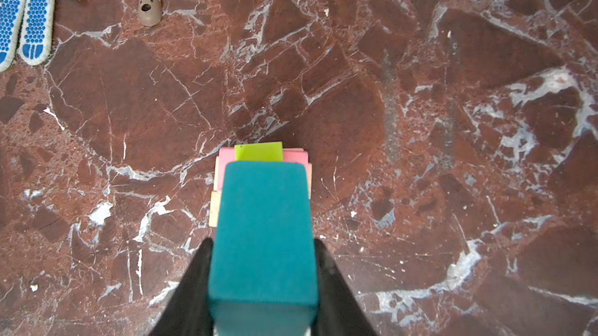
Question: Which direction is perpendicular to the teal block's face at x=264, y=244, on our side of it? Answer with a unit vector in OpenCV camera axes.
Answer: [0.13, -0.57, -0.81]

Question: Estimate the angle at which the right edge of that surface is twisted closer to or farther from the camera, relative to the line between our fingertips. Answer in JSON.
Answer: {"direction": "farther", "degrees": 1}

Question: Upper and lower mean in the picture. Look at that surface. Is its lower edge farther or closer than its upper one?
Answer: Closer.

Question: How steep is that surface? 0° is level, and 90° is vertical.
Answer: 40 degrees.

